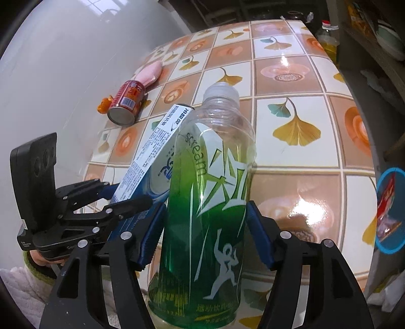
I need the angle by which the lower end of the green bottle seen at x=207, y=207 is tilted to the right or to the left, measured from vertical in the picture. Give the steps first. Ends: lower x=186, y=328; upper x=224, y=82
Result: 9° to the left.
